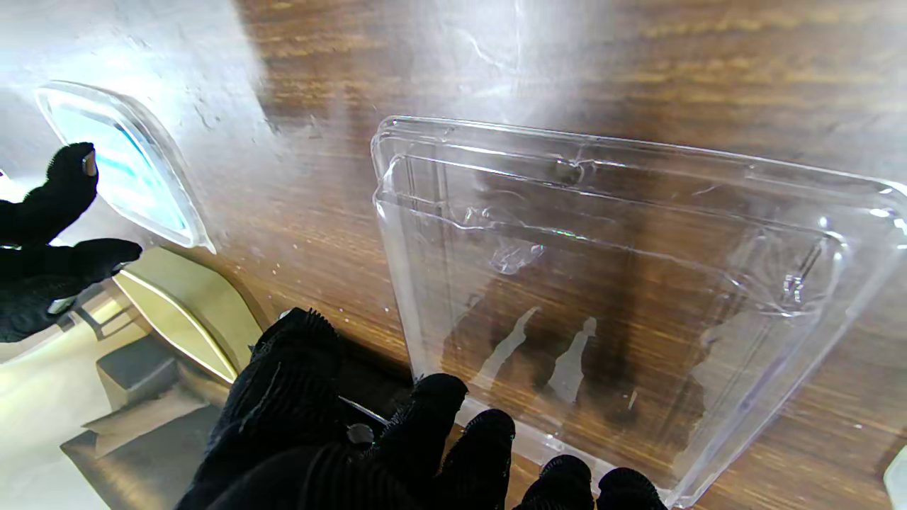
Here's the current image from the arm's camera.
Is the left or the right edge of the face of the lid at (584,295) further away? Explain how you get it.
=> Normal (right, down, forward): [-0.51, 0.56, -0.65]
Result: left
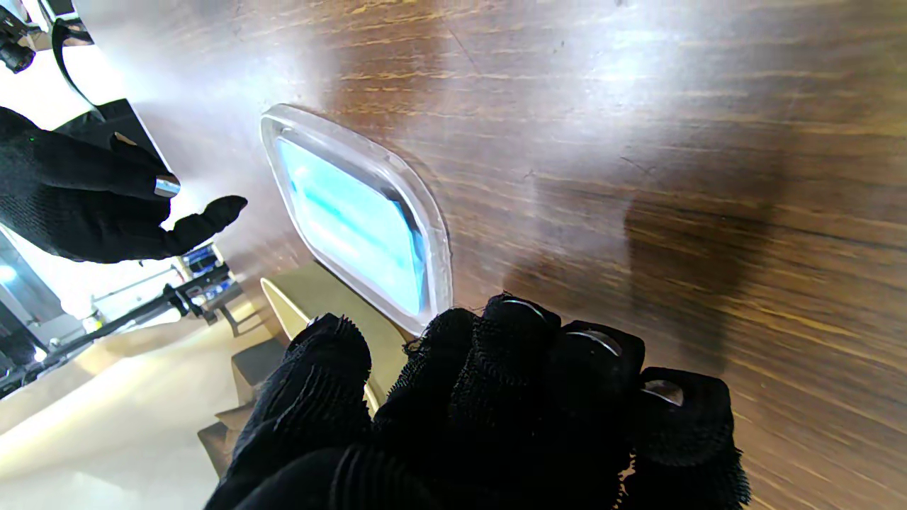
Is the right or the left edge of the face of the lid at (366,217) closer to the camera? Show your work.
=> Normal (right, down, forward): [-0.70, 0.46, -0.55]
Result: right
